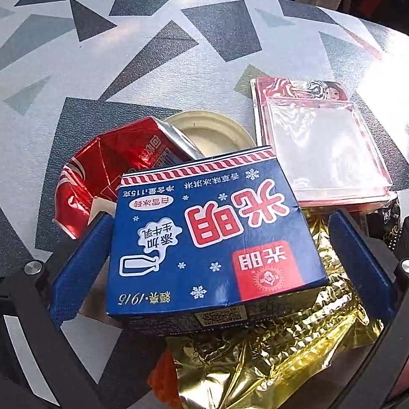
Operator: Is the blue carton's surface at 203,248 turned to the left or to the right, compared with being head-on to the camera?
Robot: To the left.
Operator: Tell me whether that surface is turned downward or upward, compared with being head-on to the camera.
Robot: Upward.
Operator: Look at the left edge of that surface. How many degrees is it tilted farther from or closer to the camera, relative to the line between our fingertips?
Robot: 6 deg farther from the camera.
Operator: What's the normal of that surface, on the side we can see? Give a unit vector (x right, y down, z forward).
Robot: x=-0.13, y=-0.59, z=-0.79
